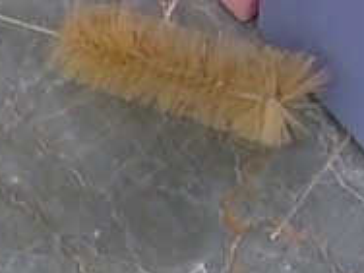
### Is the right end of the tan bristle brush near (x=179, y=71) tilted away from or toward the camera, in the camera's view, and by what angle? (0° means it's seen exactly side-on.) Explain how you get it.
Ends: right (x=311, y=106); left (x=56, y=38)
Axis, left to right (right, down, forward): [0.88, 0.34, -0.32]
Result: 21 degrees toward

